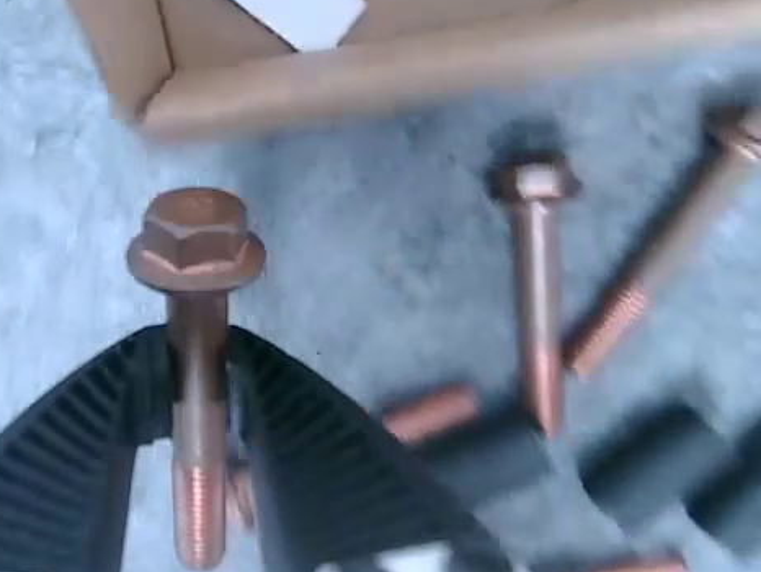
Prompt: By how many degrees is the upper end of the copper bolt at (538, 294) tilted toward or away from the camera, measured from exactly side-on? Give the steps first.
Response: Ends: upper (531, 158); lower (545, 435)
Axis, lower to upper (right, down, forward): (-0.11, -0.88, -0.47)
Result: toward by 30 deg

